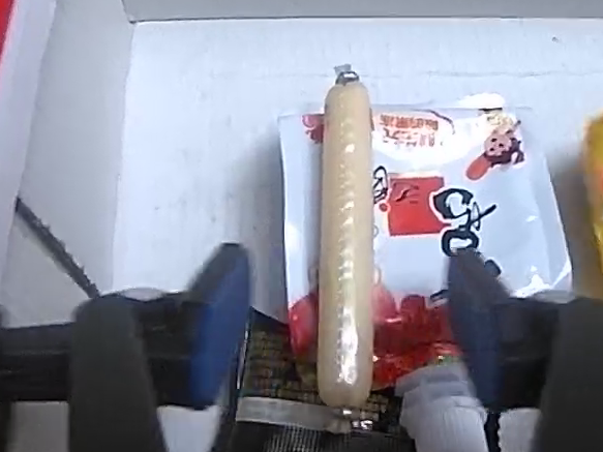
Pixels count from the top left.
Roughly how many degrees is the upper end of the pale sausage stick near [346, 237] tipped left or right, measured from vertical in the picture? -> 0 deg
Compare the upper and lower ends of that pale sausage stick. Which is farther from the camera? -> upper
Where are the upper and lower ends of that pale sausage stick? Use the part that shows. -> [347, 66] and [345, 407]
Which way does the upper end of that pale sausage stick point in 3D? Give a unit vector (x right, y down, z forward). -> [0.03, -0.96, 0.27]
